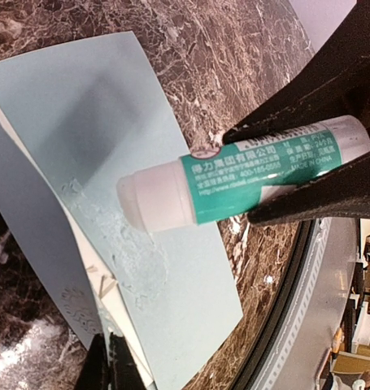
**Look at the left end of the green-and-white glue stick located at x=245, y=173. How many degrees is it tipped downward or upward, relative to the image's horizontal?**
19 degrees down

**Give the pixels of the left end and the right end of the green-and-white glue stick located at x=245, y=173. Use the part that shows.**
x=123, y=213 and x=366, y=129

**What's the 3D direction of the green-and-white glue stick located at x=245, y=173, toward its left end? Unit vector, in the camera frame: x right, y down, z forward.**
(-0.95, 0.31, 0.01)

